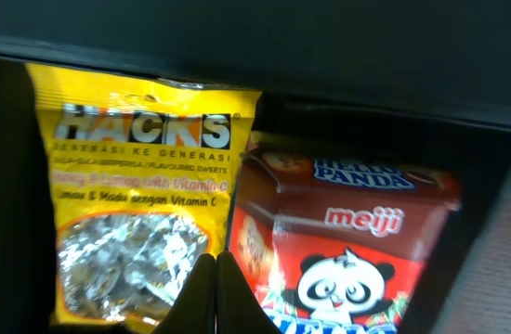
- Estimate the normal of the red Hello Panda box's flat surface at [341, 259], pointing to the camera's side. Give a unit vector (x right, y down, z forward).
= (0.07, 0.33, -0.94)
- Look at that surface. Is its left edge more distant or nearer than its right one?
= Nearer.
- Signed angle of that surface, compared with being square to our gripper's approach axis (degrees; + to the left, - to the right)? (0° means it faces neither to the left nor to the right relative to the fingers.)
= 3
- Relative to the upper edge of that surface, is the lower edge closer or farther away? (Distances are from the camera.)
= Farther away.
